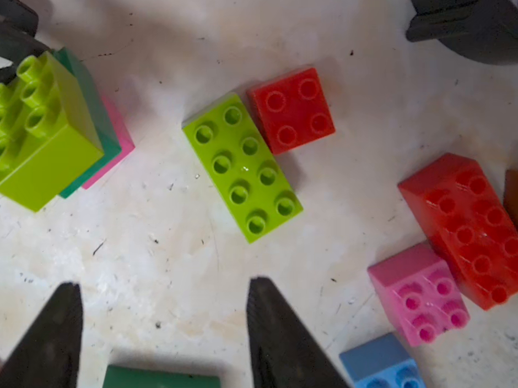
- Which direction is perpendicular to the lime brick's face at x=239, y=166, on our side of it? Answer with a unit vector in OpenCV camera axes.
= (0.18, 0.27, -0.94)
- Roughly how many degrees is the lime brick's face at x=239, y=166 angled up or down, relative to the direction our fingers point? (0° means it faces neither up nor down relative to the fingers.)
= 23° up.
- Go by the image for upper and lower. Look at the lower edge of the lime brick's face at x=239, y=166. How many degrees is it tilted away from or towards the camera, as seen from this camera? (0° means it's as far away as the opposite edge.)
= 12° away.
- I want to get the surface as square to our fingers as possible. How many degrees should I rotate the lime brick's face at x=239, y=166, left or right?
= Turn it 4° right.
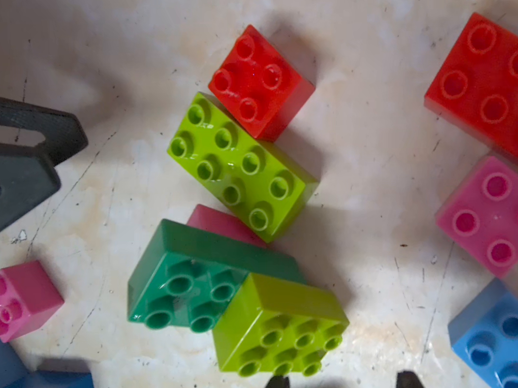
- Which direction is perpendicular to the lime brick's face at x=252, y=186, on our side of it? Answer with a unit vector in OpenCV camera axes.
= (-0.46, 0.04, -0.89)
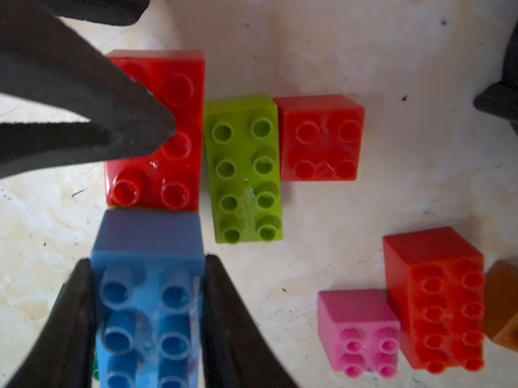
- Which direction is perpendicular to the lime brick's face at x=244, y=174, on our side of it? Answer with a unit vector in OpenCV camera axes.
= (0.24, 0.50, -0.83)
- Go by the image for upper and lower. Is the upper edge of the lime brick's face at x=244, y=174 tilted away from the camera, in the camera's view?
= No.
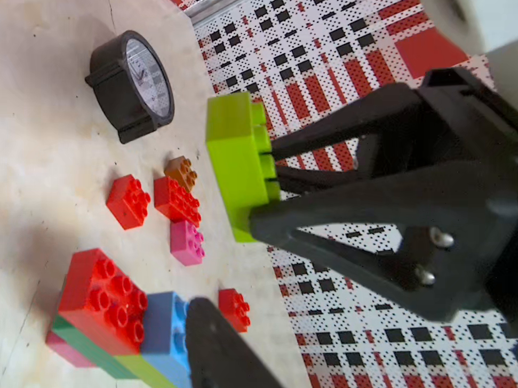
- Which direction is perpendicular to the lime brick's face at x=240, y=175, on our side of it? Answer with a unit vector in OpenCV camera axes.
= (0.07, 0.66, -0.74)
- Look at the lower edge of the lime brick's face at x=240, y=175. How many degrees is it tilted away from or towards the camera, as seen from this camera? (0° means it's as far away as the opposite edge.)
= 39° away.
